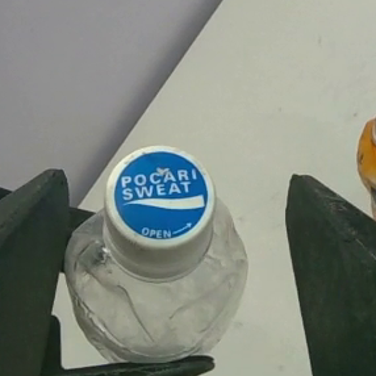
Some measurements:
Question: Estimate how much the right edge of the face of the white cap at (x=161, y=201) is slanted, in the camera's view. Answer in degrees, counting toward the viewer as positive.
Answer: -3

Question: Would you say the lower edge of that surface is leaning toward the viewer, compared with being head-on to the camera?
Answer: Yep.

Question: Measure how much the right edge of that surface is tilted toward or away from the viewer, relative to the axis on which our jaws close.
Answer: Away from the viewer by 5°.

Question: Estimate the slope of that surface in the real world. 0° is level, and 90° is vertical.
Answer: 31°.

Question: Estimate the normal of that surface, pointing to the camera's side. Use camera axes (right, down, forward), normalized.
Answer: (0.10, -0.34, -0.94)

